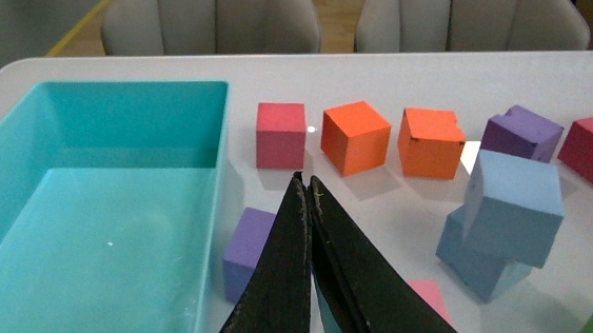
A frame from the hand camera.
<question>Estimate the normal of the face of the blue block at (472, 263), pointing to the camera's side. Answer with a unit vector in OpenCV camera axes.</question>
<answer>[-0.86, 0.31, -0.40]</answer>
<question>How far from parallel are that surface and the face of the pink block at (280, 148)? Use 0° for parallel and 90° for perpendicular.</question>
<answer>61°</answer>
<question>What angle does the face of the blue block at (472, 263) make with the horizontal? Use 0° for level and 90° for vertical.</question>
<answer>90°</answer>
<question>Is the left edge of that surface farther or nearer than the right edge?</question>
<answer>farther</answer>
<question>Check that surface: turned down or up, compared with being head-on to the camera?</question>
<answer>down</answer>
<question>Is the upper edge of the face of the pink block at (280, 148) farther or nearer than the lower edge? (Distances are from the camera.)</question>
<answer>nearer</answer>
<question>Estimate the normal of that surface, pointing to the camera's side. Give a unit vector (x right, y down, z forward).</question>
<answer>[0.01, 0.69, -0.72]</answer>
